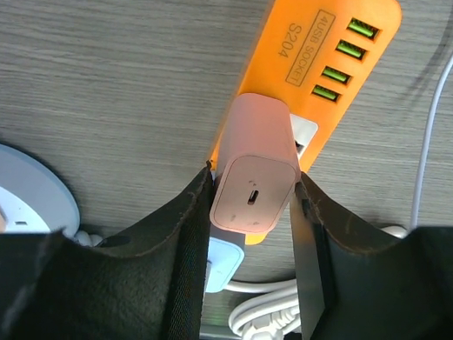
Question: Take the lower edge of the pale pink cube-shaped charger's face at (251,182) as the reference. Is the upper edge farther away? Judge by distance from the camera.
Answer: no

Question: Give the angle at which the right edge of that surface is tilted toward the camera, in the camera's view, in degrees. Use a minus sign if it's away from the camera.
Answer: 0

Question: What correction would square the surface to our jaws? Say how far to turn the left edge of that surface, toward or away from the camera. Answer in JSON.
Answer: {"turn": "away", "degrees": 1}

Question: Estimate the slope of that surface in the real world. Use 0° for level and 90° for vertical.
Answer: 5°

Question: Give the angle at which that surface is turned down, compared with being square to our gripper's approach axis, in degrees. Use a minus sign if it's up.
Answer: -18

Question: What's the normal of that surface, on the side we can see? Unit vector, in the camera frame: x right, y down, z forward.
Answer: (-0.05, 0.62, -0.78)

